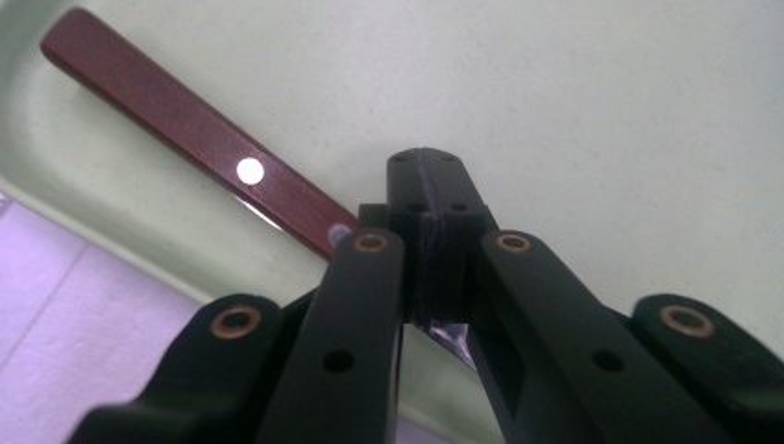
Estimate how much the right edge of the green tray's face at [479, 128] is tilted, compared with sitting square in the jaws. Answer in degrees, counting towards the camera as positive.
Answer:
-3
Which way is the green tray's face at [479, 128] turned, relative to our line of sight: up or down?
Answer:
Up.
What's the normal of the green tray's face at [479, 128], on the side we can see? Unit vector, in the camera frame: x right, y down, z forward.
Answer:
x=0.05, y=-0.10, z=-0.99
